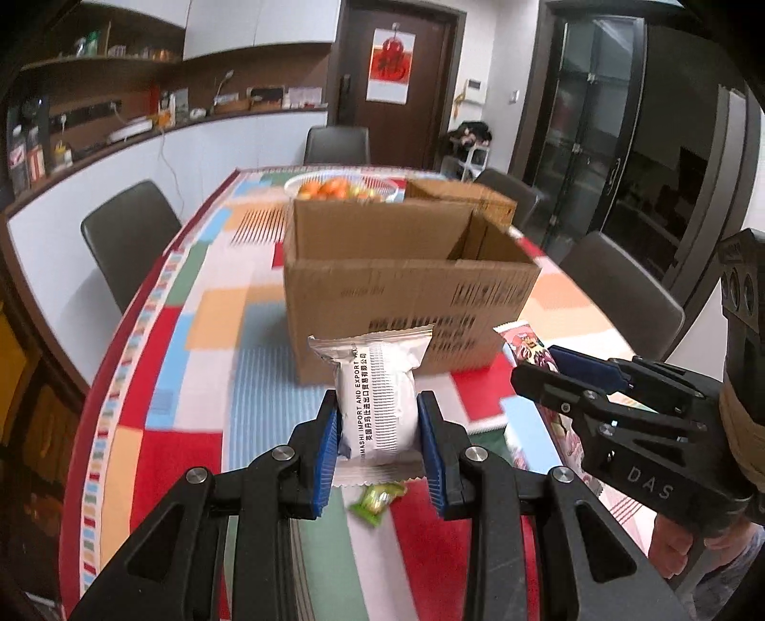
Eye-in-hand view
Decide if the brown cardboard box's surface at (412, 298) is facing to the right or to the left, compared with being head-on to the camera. to the right
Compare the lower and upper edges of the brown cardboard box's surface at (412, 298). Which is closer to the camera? the upper edge
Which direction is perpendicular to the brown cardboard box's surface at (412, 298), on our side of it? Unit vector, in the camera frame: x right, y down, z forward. x=0.20, y=0.66, z=-0.73
